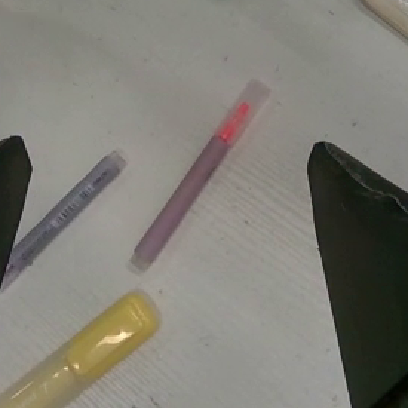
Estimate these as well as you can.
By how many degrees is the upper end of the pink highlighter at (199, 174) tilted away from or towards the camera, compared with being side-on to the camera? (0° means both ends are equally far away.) 7 degrees away
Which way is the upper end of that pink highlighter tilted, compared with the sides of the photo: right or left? right
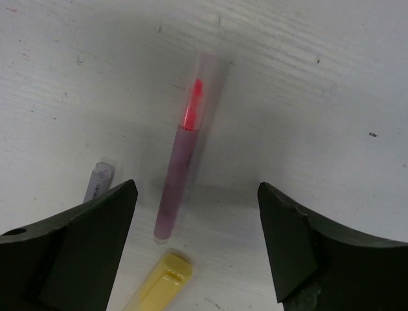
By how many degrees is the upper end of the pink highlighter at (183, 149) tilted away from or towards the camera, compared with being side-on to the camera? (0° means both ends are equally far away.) 21 degrees towards
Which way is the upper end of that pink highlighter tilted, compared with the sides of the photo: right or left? right
